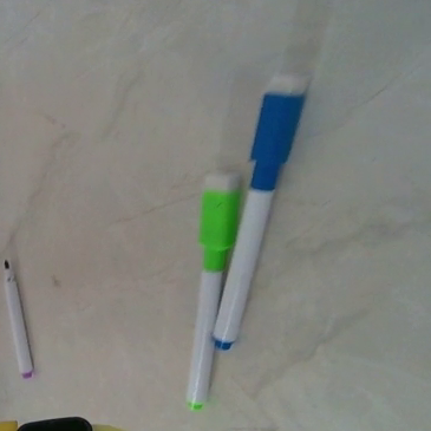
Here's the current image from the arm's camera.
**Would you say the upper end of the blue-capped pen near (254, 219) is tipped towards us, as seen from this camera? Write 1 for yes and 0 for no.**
1

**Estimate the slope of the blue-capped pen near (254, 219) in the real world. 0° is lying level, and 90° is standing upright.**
3 degrees

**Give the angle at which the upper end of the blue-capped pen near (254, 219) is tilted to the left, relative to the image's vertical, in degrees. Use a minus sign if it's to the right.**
-13

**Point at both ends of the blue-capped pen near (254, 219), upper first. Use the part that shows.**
(288, 74) and (223, 349)

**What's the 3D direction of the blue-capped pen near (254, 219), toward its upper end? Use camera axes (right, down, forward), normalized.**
(0.16, -0.94, -0.29)

